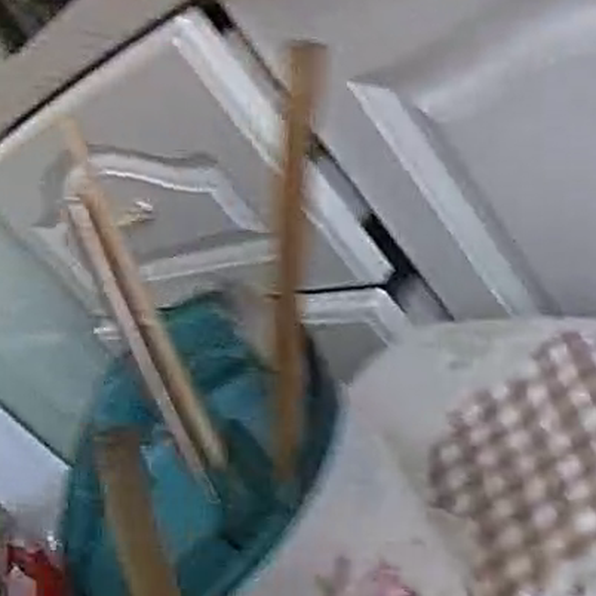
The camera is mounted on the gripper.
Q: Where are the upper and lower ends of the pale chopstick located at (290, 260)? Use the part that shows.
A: (304, 40) and (291, 482)
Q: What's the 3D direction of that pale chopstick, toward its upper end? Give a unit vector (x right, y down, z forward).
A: [0.00, -0.87, -0.49]
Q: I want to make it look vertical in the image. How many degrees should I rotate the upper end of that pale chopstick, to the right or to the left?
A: turn it to the left by 2°
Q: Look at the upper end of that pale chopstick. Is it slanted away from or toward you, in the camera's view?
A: toward me
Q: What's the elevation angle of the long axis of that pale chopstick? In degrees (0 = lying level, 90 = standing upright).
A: 53°
